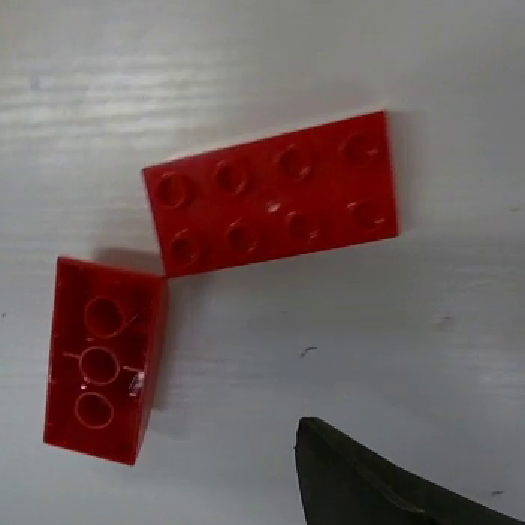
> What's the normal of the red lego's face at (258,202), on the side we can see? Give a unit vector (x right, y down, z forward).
(-0.09, 0.17, -0.98)
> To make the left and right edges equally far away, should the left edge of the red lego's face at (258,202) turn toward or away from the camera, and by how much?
turn it toward the camera by 6°
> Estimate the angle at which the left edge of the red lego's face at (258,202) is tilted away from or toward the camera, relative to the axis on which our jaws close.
away by 15°
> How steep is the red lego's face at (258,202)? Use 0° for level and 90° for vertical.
3°
